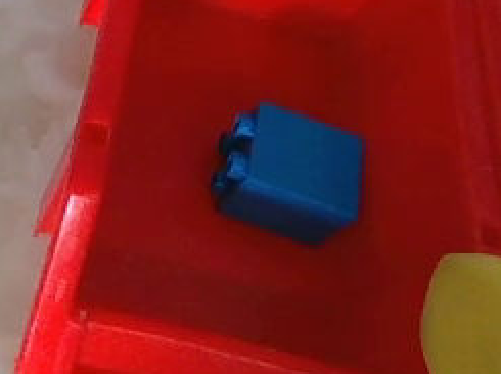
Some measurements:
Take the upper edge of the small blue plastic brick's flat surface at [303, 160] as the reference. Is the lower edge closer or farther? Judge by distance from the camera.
closer
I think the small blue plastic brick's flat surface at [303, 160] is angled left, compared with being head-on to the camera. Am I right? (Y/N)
N
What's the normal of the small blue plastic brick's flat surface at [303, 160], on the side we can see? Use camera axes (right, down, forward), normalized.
x=0.35, y=-0.32, z=-0.88
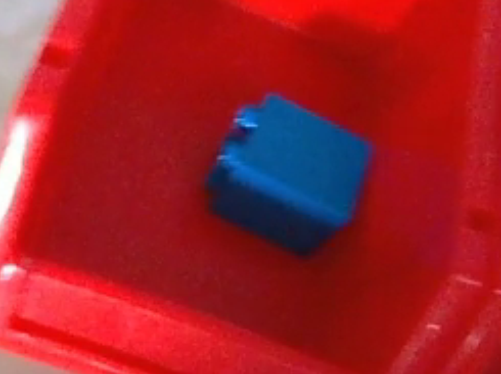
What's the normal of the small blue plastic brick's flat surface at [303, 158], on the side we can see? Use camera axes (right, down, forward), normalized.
x=0.33, y=-0.41, z=-0.85
